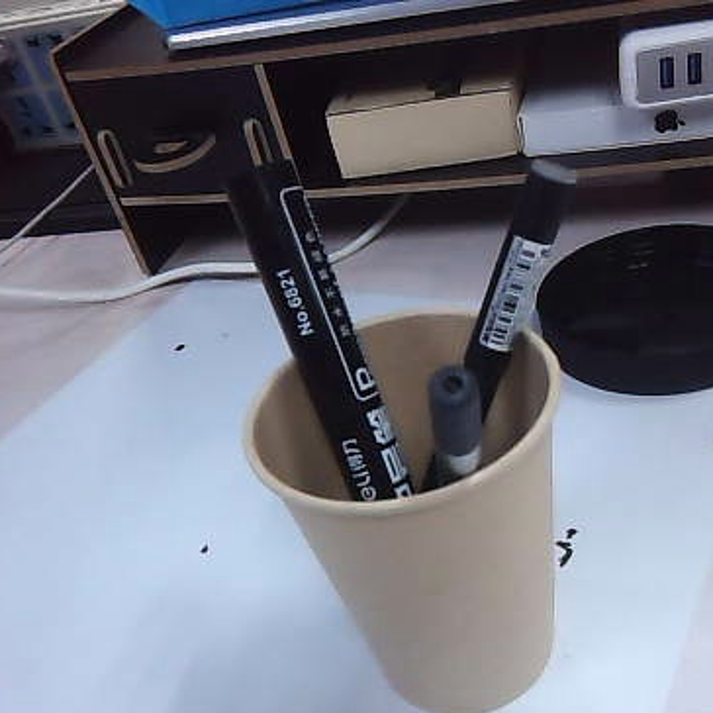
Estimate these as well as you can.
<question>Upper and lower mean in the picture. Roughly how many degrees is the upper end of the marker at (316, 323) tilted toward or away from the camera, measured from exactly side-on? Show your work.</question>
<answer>Ends: upper (234, 126); lower (390, 502)
Axis, lower to upper (right, down, forward): (-0.37, -0.93, -0.05)
Result: 0 deg</answer>
